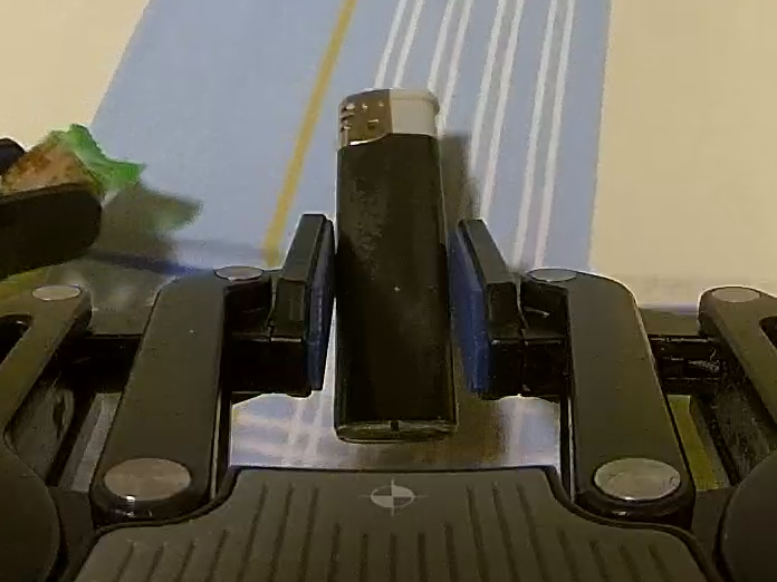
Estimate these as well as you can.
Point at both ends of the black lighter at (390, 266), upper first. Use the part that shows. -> (384, 90) and (395, 440)
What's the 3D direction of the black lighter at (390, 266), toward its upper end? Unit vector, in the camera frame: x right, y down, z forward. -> x=-0.03, y=-0.90, z=0.44
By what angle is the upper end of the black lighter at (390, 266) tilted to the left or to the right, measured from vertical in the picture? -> 2° to the left
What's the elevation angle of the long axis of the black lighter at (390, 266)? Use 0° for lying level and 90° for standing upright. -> 4°
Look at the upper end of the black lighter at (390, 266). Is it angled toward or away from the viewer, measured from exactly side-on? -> away from the viewer
